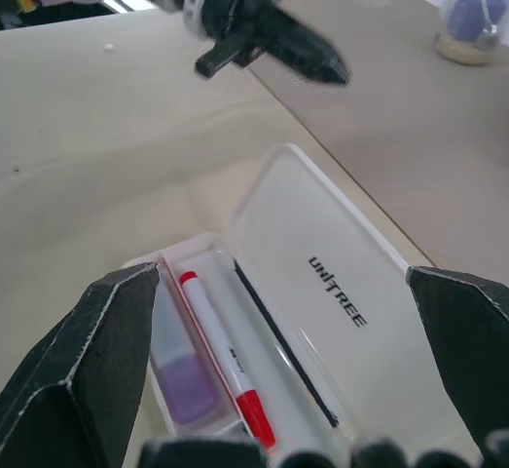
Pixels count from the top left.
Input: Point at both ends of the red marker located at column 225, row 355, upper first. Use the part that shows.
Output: column 185, row 272 and column 270, row 447
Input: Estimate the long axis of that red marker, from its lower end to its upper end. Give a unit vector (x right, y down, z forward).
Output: (-0.46, -0.70, 0.56)
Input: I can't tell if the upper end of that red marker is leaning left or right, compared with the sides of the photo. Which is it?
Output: Left.
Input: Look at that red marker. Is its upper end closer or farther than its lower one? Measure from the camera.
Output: Farther.
